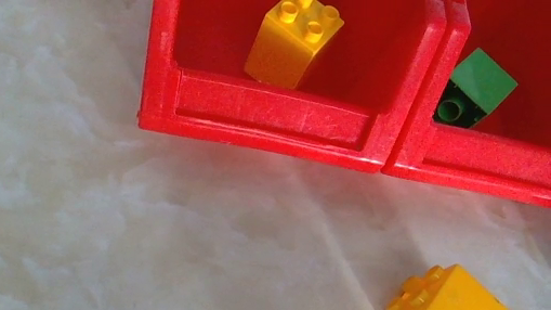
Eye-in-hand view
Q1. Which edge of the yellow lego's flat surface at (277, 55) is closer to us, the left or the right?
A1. right

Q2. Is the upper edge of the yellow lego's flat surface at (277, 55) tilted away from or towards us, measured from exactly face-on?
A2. towards

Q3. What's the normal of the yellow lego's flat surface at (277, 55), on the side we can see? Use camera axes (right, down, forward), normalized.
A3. [-0.52, 0.54, -0.66]

